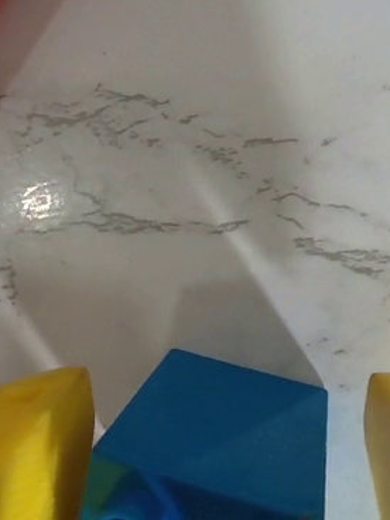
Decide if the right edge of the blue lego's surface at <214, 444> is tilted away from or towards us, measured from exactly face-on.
away from us

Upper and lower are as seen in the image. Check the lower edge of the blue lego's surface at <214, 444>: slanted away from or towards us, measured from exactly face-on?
towards us

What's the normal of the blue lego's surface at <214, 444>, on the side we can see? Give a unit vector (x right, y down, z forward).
[0.13, -0.94, -0.32]

